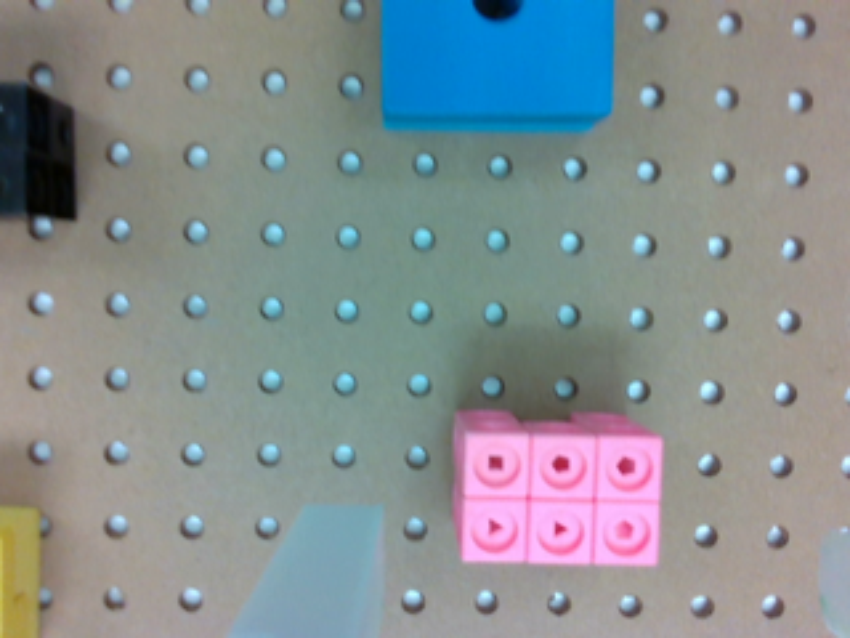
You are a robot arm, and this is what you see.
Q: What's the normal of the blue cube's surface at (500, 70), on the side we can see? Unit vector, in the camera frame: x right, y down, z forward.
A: (0.03, 0.06, -1.00)
